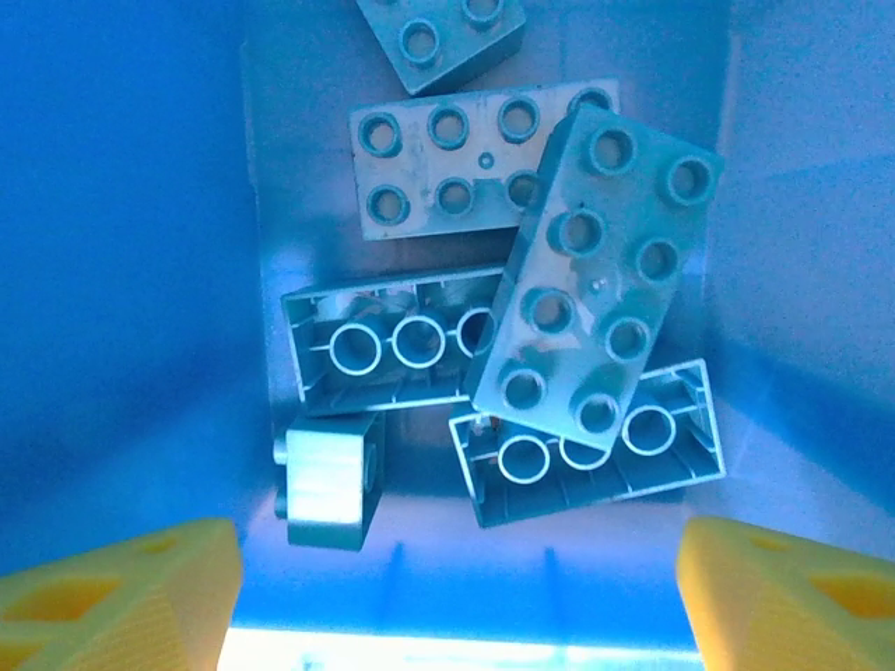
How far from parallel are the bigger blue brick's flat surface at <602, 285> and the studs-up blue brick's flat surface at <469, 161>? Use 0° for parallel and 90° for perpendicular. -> 6°.
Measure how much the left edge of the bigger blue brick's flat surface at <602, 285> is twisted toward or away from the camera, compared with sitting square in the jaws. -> Away by 2°.
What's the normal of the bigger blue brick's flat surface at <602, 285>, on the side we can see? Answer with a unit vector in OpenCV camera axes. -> (-0.05, 0.15, -0.99)
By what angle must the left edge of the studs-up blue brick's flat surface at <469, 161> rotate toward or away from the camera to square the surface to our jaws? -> Turn it toward the camera by 5°.
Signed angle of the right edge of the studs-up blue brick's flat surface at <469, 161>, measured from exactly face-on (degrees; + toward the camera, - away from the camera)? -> 3
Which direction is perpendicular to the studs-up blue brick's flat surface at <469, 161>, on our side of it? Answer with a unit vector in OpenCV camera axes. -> (-0.10, 0.23, -0.97)
